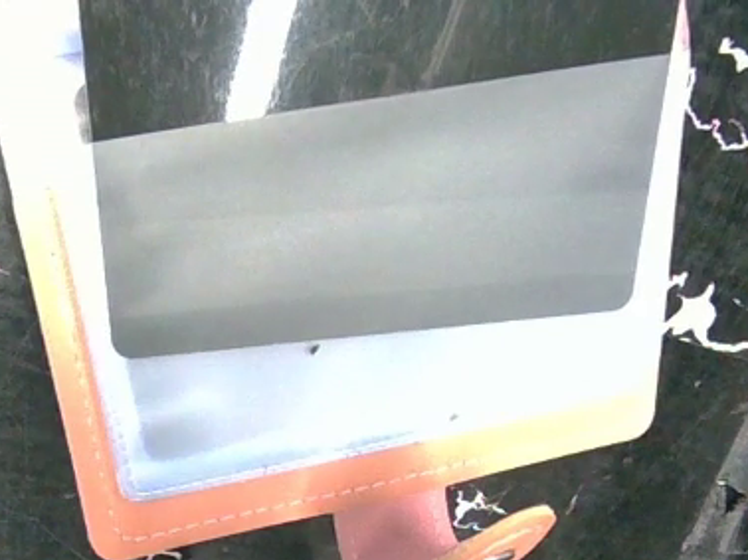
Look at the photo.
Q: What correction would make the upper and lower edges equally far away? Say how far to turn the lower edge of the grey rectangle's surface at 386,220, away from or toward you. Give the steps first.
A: Normal (right, down, forward): x=0.37, y=0.15, z=-0.92
Result: turn it 6 degrees toward me
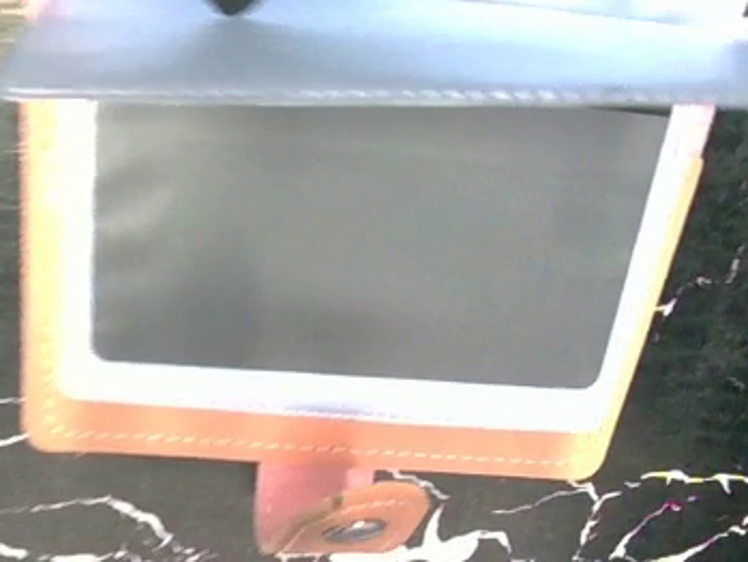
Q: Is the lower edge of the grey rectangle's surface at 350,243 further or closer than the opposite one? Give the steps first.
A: Normal (right, down, forward): x=0.14, y=0.34, z=-0.93
Result: further
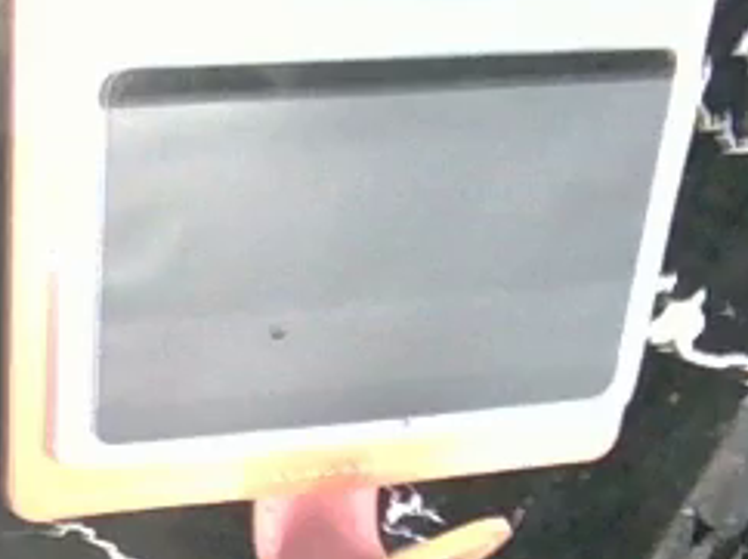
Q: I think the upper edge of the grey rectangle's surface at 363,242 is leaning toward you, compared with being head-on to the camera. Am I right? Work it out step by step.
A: Normal (right, down, forward): x=0.47, y=0.36, z=-0.81
Result: yes
